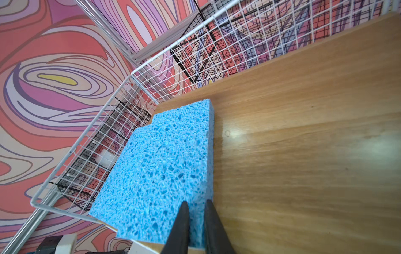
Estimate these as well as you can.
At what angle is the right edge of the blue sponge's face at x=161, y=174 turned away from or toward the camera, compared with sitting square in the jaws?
31° toward
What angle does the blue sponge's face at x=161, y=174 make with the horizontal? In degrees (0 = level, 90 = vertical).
2°
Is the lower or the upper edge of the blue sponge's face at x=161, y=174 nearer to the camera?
lower
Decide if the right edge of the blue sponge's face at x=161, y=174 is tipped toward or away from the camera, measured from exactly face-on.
toward
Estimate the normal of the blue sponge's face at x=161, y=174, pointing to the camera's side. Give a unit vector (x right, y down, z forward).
x=-0.49, y=-0.58, z=-0.65
